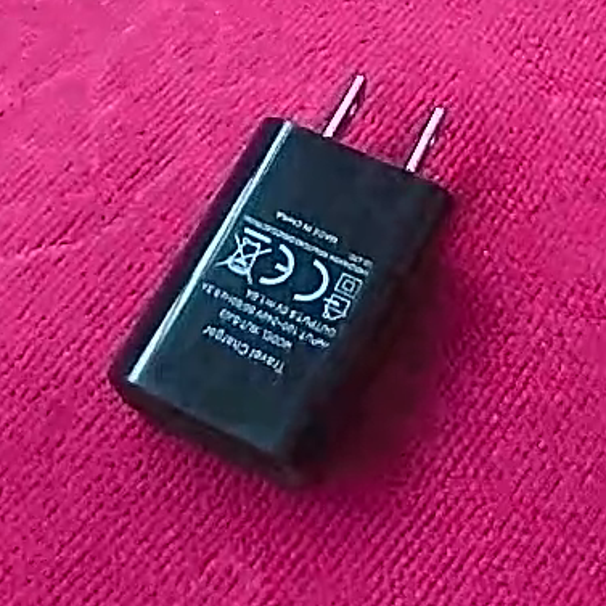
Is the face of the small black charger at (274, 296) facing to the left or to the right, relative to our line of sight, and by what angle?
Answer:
0°
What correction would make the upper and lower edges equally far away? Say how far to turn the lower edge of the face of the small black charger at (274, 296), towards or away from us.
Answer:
turn it away from us by 18°
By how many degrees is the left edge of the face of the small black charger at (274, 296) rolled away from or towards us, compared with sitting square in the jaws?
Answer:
away by 1°
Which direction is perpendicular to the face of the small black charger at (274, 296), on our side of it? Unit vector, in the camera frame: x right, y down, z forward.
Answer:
[0.03, -0.31, -0.95]
